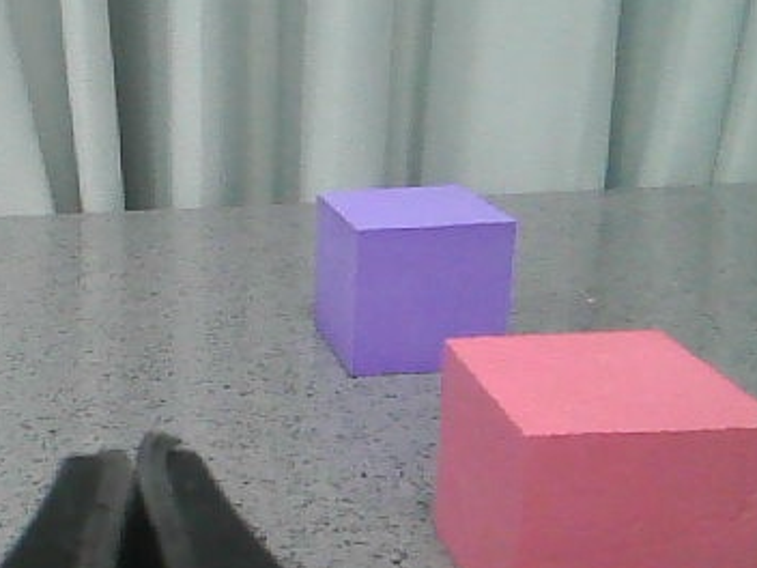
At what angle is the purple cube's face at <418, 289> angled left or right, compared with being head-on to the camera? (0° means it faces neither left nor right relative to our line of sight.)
right by 19°
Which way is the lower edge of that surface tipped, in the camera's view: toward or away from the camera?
away
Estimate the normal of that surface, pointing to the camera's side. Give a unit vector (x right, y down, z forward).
[0.28, 0.33, -0.90]
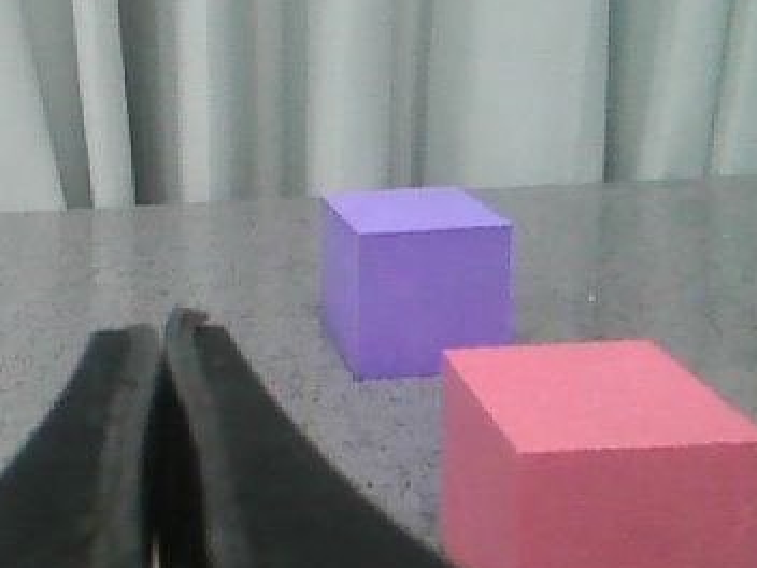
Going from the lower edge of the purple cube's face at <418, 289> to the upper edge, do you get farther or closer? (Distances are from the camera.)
closer
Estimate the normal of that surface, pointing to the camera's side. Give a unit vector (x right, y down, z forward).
[0.28, 0.33, -0.90]
